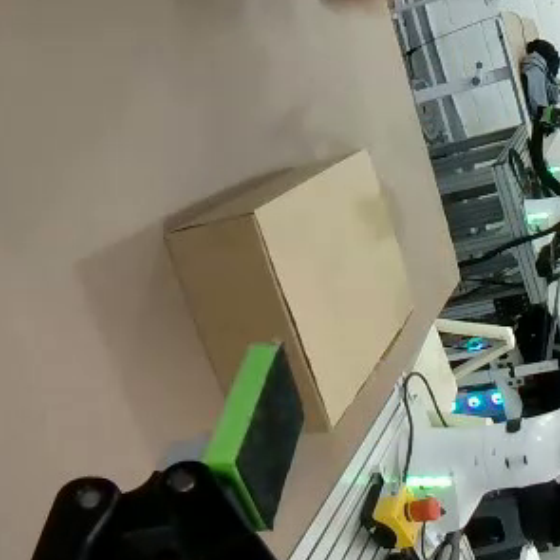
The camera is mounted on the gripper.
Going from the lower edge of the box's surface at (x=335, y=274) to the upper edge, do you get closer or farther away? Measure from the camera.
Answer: farther away
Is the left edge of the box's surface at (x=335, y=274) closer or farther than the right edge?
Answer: closer
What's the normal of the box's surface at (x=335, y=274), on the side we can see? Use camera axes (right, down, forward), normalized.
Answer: (0.85, -0.16, -0.51)
